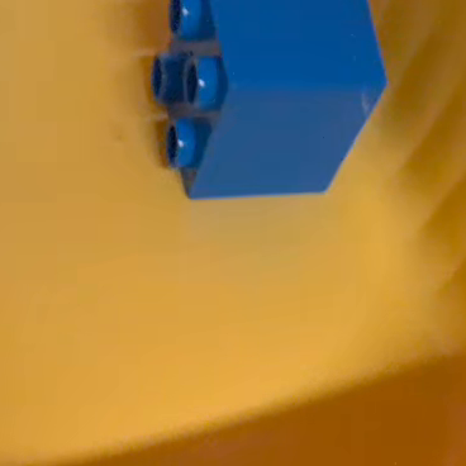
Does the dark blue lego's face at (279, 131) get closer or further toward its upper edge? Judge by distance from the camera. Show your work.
Normal (right, down, forward): x=0.24, y=0.81, z=-0.53
Result: Closer
